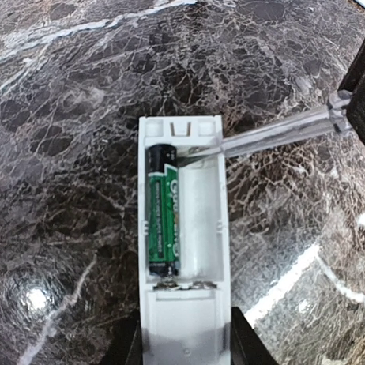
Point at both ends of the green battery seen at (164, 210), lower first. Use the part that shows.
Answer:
(163, 276) and (165, 144)
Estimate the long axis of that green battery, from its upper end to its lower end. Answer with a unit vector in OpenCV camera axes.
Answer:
[0.00, 0.96, -0.27]
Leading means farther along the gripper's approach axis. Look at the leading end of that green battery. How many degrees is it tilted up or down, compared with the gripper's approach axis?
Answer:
up by 49°
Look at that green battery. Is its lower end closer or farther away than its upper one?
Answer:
closer
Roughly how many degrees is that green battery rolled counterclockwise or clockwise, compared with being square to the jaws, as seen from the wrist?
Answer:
clockwise by 1°
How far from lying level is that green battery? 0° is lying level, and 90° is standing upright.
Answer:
3°
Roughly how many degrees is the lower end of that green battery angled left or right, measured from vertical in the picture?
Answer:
left by 1°
